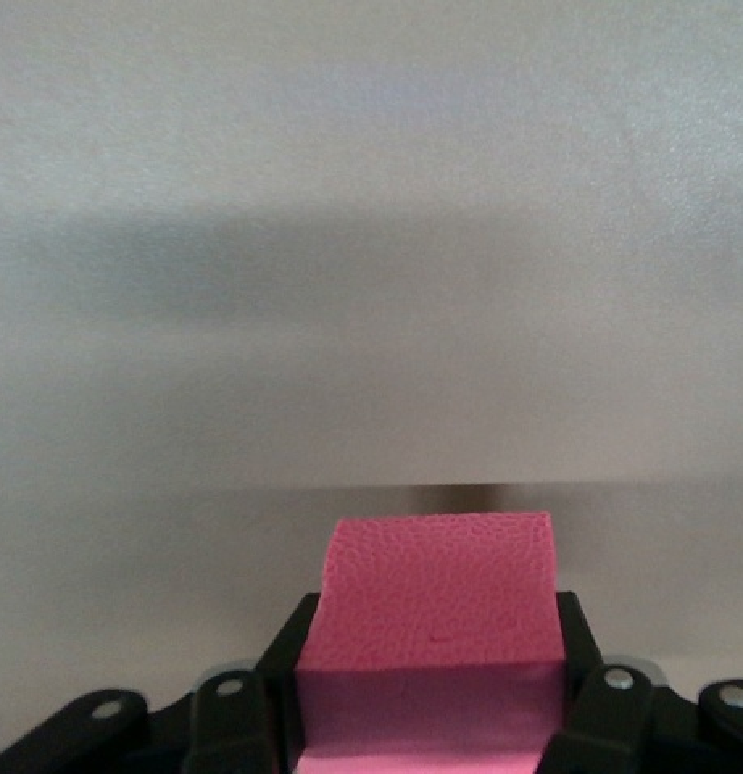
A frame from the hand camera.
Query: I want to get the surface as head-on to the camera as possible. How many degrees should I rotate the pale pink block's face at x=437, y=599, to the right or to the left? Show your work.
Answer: Normal (right, down, forward): [-0.06, -0.95, -0.30]
Result: turn it 3 degrees right
